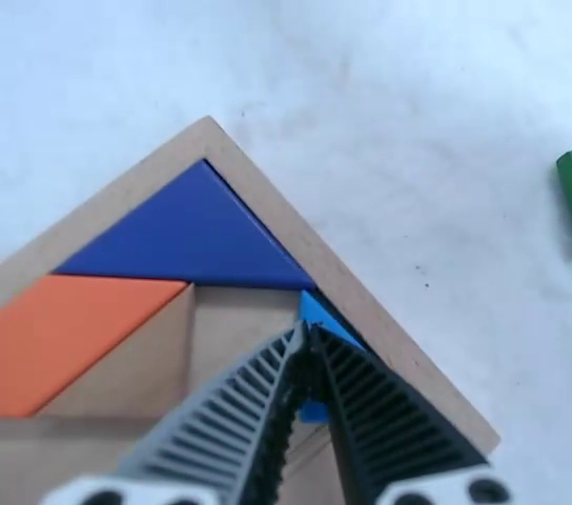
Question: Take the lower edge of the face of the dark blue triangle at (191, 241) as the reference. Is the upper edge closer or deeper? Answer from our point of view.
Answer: Deeper

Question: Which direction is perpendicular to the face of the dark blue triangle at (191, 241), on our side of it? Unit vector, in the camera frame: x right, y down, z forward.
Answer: (0.02, -0.18, -0.98)

